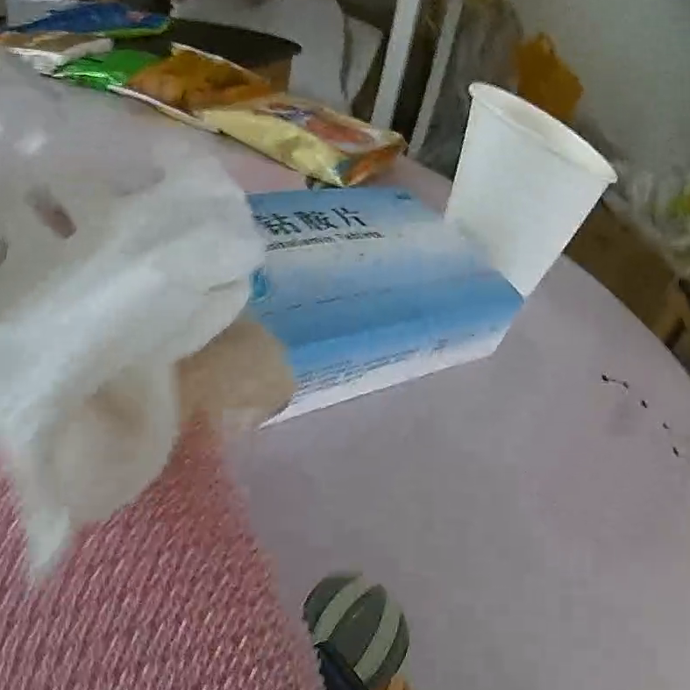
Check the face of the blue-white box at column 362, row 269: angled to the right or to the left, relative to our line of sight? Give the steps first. Normal (right, down, forward): [0.38, -0.65, -0.66]
Result: right
